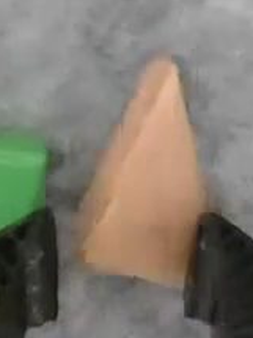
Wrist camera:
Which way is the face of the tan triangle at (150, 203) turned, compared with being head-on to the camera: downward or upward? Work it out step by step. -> Normal (right, down, forward): [0.35, 0.48, -0.80]
Result: Downward
